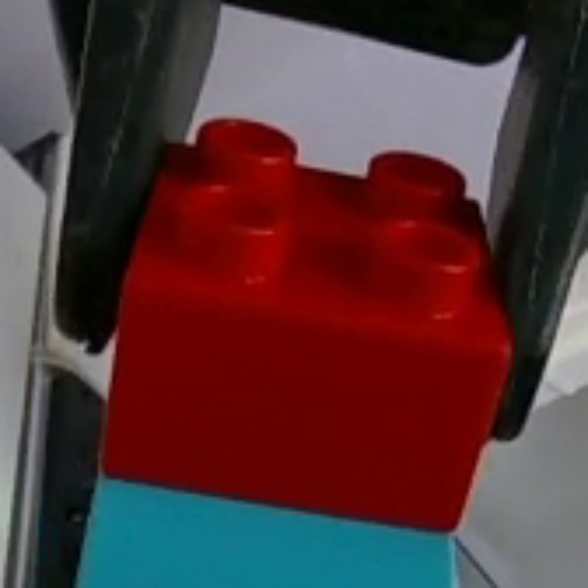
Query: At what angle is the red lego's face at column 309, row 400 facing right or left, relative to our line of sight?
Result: 2° left.
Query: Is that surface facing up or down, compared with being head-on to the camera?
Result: Down.
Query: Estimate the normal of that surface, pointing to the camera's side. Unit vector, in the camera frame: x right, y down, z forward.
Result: (-0.04, 0.48, -0.88)
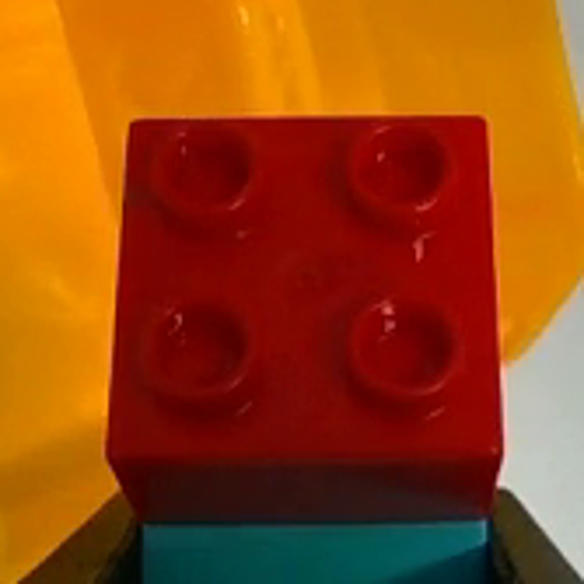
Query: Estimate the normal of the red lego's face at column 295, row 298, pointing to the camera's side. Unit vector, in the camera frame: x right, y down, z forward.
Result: (-0.05, -0.39, -0.92)
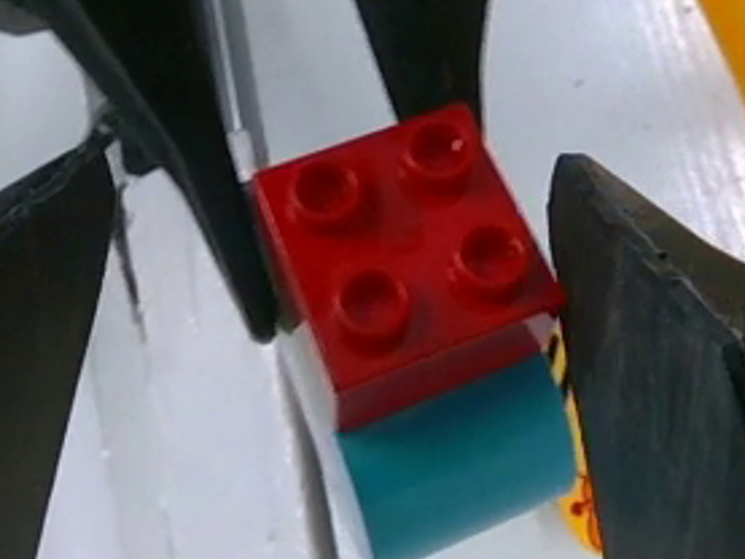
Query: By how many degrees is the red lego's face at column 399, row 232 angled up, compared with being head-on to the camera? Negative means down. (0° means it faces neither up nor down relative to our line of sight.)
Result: 23
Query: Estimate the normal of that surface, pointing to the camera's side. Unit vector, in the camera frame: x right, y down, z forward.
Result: (0.02, -0.35, -0.94)
